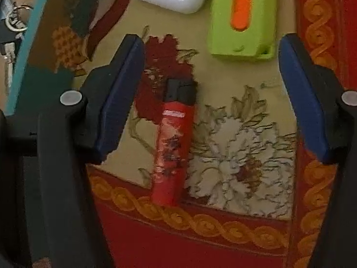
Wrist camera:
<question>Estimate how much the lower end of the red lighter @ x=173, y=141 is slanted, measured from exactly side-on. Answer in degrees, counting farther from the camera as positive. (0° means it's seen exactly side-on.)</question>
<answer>9</answer>
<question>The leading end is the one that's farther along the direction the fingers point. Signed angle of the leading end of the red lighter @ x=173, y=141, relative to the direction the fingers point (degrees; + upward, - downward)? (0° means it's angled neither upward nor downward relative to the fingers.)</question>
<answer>48</answer>
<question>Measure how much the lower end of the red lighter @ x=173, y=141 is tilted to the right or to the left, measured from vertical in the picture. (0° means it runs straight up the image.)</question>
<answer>left by 7 deg</answer>
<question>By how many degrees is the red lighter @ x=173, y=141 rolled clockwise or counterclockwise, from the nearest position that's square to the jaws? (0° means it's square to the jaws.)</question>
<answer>CW by 8 deg</answer>
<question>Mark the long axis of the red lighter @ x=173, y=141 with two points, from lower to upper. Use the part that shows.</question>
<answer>x=165, y=206 and x=182, y=74</answer>
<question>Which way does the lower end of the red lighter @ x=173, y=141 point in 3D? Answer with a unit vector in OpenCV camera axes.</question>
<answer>[-0.13, 0.98, 0.12]</answer>
